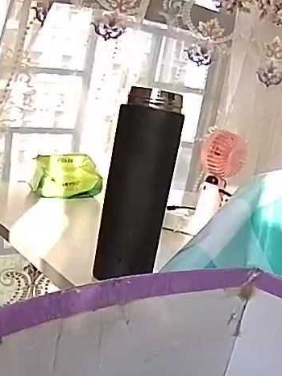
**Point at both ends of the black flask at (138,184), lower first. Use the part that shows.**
(120,282) and (157,89)

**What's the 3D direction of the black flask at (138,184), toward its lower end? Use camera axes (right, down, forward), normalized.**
(-0.18, 0.98, 0.13)

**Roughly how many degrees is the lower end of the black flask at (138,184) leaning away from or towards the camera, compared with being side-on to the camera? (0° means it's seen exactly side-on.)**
Away by 8°.

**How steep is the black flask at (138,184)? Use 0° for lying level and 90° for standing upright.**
86°.

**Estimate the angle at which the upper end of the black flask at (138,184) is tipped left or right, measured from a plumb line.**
Right by 2°.

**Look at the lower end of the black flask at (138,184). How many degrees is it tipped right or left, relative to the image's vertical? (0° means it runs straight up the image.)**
Left by 11°.

